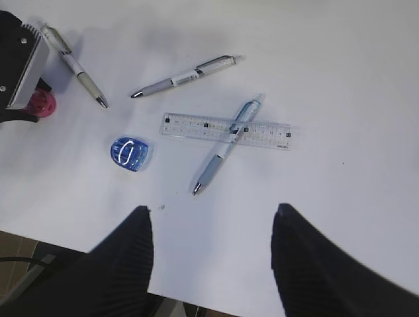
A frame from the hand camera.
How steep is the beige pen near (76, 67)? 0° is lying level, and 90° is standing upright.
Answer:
0°
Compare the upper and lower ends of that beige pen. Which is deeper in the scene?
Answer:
Upper
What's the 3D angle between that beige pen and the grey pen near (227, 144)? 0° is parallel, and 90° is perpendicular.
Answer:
71°
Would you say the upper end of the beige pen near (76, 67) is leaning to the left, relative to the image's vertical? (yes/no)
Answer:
Yes
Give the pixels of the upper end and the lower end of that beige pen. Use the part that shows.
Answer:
(41, 21) and (107, 108)
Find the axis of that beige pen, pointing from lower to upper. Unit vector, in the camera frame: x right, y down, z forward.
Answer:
x=-0.61, y=-0.78, z=0.11
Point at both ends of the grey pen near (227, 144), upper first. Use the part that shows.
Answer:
(261, 93) and (194, 196)
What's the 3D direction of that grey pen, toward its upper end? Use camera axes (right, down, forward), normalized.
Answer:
x=0.54, y=-0.84, z=0.07
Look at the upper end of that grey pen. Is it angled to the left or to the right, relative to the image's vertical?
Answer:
Right
